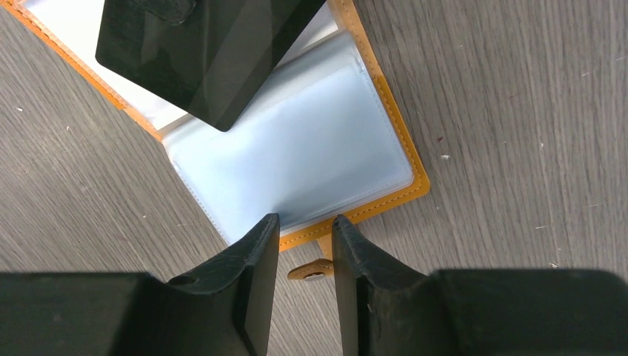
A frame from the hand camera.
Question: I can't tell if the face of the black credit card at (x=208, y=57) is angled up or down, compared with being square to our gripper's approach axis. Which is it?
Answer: up

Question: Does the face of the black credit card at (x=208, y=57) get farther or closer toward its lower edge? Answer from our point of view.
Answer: farther

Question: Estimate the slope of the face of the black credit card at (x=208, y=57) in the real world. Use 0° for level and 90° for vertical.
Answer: 14 degrees

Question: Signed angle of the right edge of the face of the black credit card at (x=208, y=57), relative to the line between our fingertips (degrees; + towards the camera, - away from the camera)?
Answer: -3

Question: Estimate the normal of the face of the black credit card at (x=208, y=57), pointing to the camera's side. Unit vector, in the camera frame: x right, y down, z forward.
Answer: [0.07, 0.57, -0.82]

